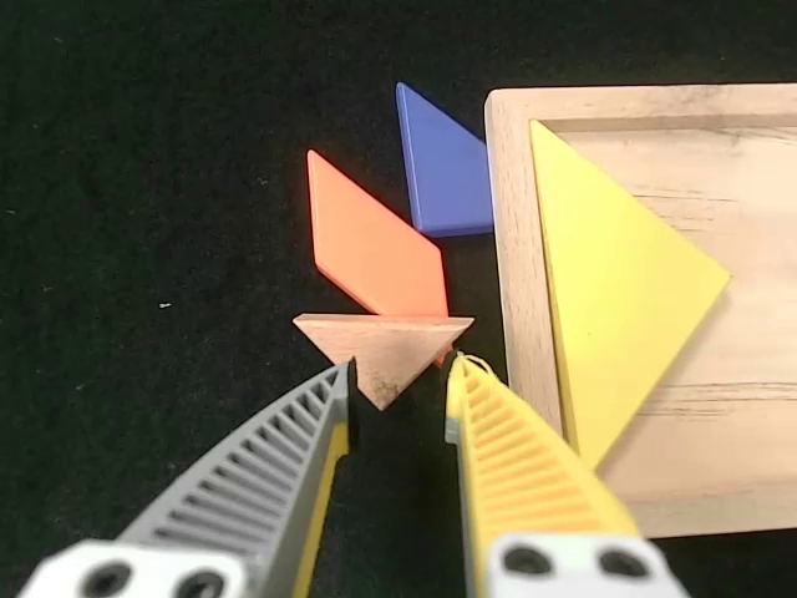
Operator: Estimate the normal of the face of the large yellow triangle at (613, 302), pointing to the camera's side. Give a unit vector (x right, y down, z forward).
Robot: x=-0.02, y=-0.22, z=-0.98
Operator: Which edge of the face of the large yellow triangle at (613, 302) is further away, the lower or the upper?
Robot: upper
